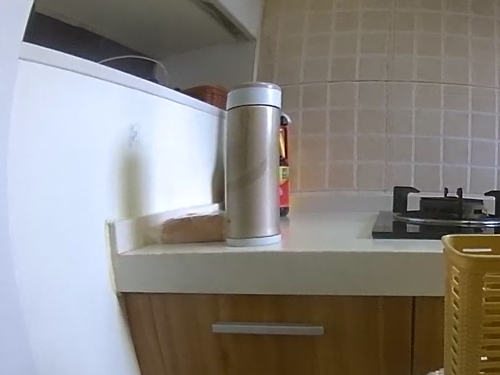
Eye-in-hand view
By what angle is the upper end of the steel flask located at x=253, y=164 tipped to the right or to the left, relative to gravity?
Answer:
Right by 4°.
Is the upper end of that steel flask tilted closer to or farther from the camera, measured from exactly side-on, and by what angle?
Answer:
Farther by 3°.
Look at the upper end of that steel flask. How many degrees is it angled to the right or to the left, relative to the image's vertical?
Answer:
Right by 2°.
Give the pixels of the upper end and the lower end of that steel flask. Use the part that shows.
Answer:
x=257, y=82 and x=253, y=246
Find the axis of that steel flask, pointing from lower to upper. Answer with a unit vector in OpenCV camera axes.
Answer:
(-0.01, -1.00, -0.01)
